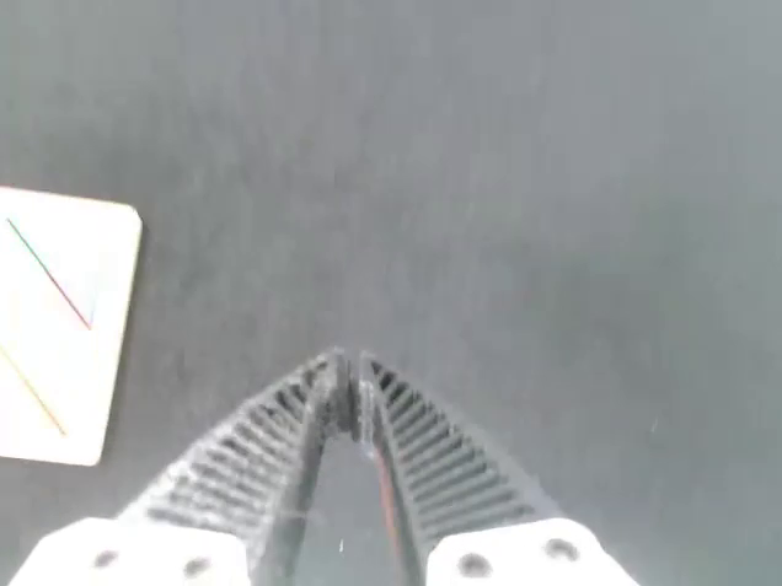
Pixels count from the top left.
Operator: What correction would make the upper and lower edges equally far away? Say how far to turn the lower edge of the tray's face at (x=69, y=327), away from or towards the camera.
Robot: Turn it 2 degrees away from the camera.
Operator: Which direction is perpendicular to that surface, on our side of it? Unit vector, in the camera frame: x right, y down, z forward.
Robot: [0.13, -0.08, -0.99]
